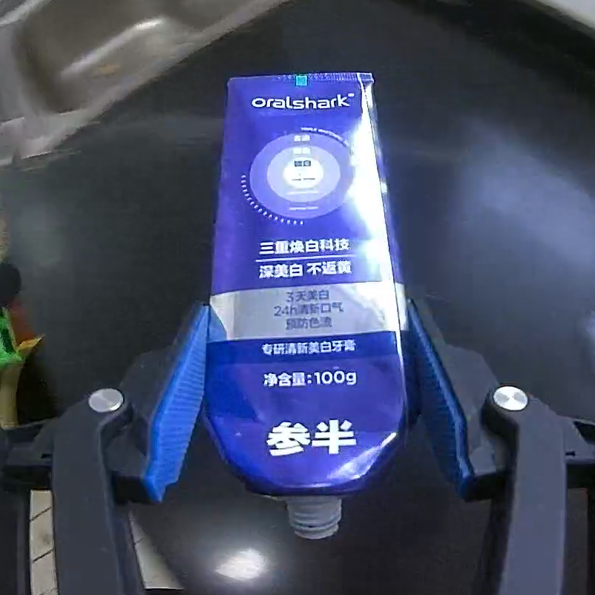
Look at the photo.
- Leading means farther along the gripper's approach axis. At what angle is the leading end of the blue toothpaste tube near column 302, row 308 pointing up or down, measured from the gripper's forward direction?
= 40° up.
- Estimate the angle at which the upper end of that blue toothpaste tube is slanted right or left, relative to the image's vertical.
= 4° left.
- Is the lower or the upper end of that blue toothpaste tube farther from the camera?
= The upper end.
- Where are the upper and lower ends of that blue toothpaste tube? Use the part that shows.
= column 287, row 74 and column 318, row 537
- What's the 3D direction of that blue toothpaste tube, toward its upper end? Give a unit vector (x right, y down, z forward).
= x=-0.06, y=-0.92, z=0.39
